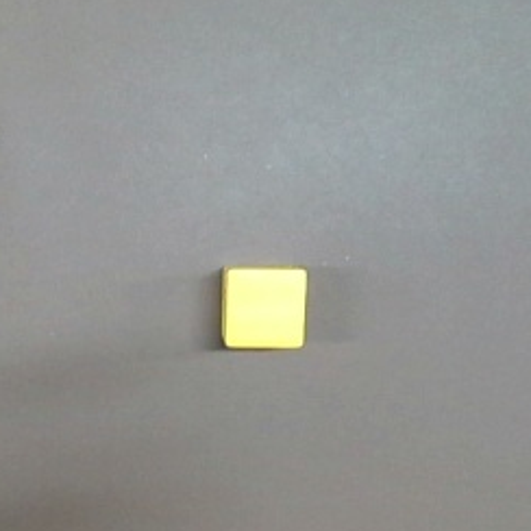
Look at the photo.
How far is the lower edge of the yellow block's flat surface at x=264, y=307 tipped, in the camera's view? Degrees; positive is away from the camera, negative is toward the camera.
3

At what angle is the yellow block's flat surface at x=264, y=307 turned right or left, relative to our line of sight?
Right by 3 degrees

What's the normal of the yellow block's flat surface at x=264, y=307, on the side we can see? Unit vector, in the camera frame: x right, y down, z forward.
(0.06, 0.00, -1.00)

